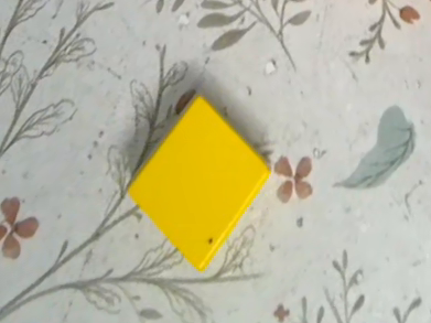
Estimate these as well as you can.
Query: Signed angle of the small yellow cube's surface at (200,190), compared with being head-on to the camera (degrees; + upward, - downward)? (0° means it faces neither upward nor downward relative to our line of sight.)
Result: -7
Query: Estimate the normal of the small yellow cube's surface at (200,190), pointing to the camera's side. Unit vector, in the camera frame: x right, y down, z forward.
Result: [-0.05, 0.09, -0.99]
